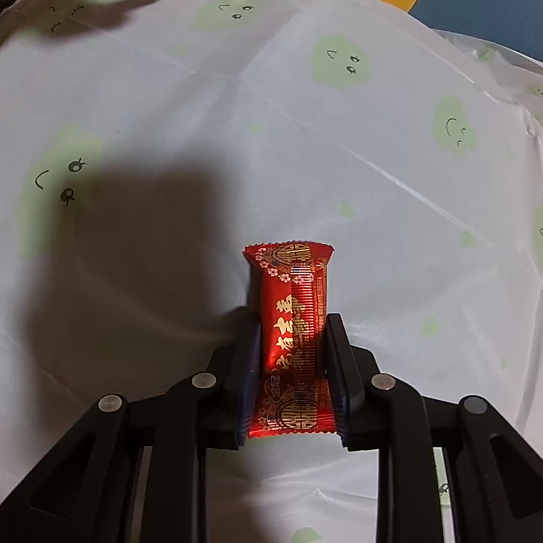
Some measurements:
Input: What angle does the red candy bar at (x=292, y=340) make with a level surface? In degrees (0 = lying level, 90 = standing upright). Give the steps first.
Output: Ends: lower (x=295, y=437); upper (x=289, y=241)
Axis, upper to lower (right, down, forward): (0.01, 0.97, -0.24)
Up: (0.22, -0.19, -0.96)
Result: 3 degrees.
